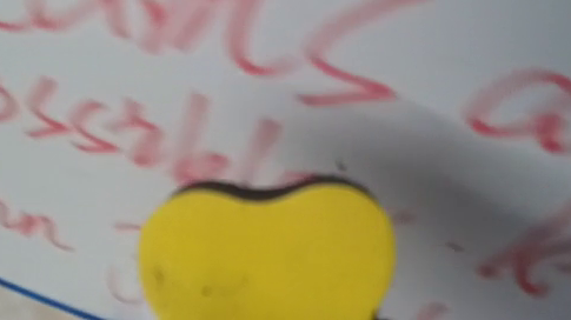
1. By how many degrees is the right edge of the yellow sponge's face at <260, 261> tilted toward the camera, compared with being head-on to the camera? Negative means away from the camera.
3
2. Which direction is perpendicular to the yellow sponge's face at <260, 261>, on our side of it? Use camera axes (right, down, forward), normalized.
[-0.01, -0.01, -1.00]
